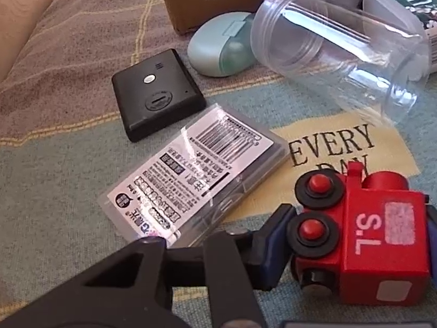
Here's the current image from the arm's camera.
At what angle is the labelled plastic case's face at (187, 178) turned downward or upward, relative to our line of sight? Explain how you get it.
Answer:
Normal (right, down, forward): [-0.25, -0.63, -0.73]
Result: up by 39°
